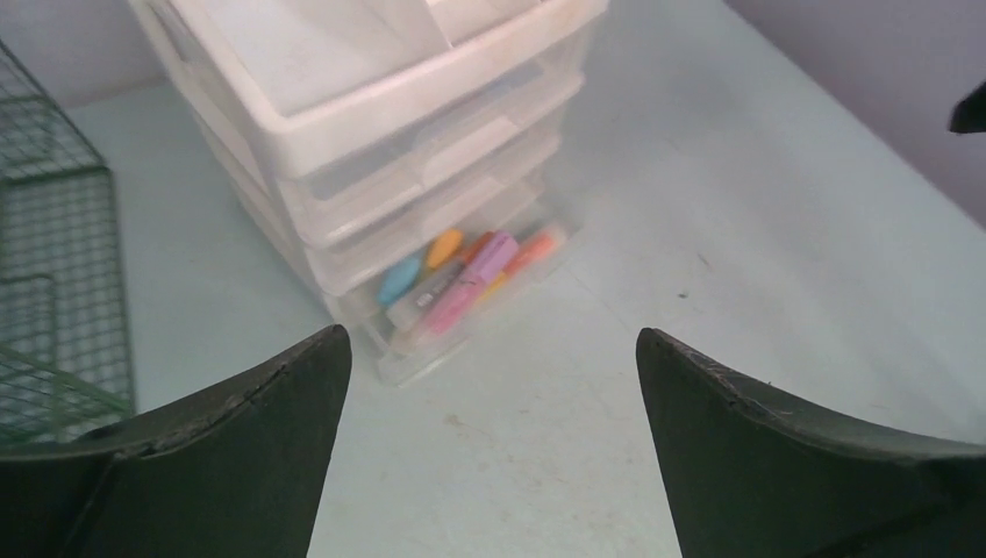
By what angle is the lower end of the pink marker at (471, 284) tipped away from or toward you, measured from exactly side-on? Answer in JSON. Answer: {"direction": "toward", "degrees": 13}
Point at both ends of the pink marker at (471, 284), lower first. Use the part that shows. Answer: (430, 331) and (511, 236)
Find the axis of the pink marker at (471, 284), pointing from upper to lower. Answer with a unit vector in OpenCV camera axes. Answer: x=-0.63, y=0.74, z=-0.25
